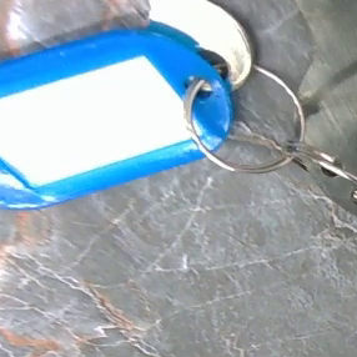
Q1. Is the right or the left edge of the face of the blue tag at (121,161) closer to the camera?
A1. Right

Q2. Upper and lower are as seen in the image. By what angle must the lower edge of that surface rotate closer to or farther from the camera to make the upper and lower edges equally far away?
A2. Turn it 29° closer to the camera

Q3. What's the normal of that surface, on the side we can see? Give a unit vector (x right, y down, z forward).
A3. [-0.19, 0.49, -0.85]

